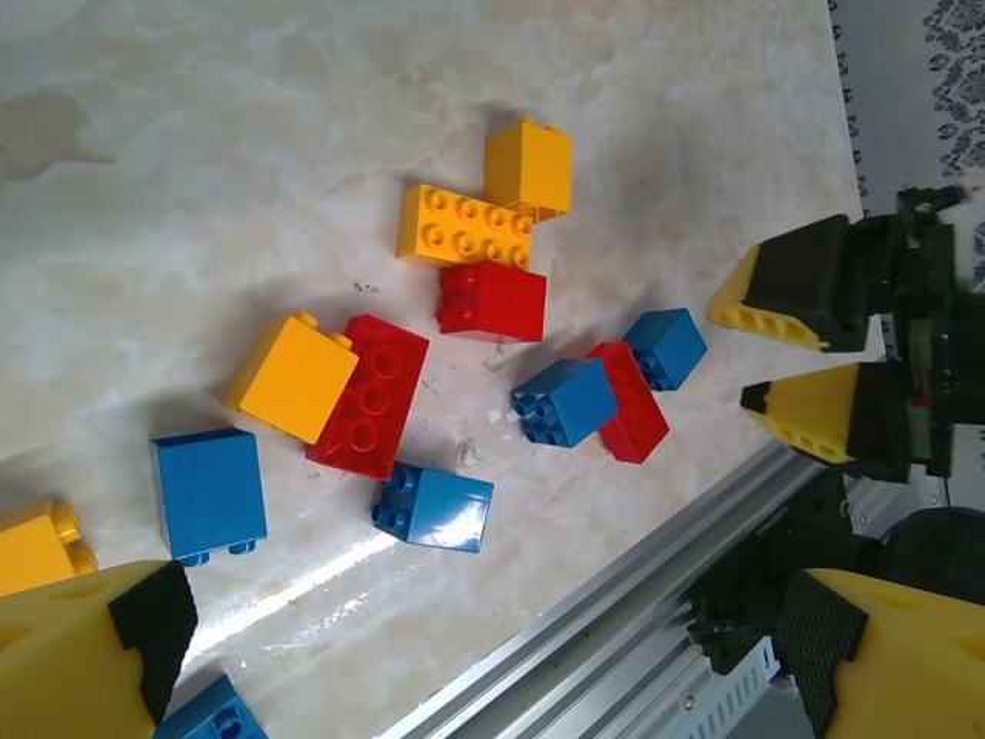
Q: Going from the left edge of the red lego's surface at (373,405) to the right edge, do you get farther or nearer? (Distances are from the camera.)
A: Farther.
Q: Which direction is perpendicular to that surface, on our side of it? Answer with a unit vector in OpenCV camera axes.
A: [0.53, -0.03, -0.85]
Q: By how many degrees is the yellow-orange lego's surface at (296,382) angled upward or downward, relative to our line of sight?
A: 0°.
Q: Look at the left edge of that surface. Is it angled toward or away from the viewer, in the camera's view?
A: Toward.
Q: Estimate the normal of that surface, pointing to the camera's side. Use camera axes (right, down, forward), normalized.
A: [0.57, -0.01, -0.82]
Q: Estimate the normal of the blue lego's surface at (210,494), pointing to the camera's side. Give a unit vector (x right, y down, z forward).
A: [0.57, 0.00, -0.82]
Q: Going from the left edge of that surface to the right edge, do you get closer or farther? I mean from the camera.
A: Farther.
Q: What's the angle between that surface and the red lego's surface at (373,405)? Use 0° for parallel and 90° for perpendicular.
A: 3°.
